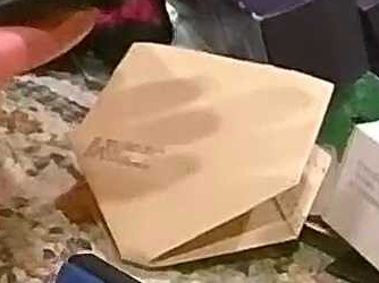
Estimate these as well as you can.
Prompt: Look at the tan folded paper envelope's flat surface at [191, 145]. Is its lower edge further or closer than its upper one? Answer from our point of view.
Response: closer

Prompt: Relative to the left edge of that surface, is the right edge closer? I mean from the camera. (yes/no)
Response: yes

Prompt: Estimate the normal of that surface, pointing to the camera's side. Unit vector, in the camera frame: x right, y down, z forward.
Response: (-0.15, -0.70, -0.69)

